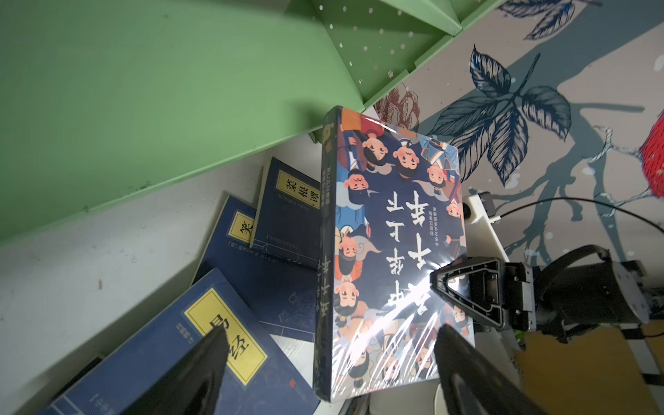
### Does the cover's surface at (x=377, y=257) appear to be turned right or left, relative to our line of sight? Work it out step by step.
Normal (right, down, forward): [0.44, -0.21, -0.87]
Result: right

